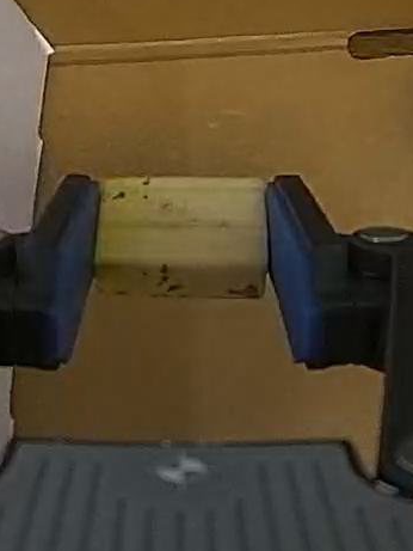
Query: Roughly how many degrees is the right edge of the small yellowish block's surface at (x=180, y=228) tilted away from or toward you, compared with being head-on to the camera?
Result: 5° toward me
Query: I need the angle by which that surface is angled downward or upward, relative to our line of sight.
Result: 34° upward
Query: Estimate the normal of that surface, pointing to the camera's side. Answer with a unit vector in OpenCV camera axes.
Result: x=-0.04, y=-0.51, z=-0.86
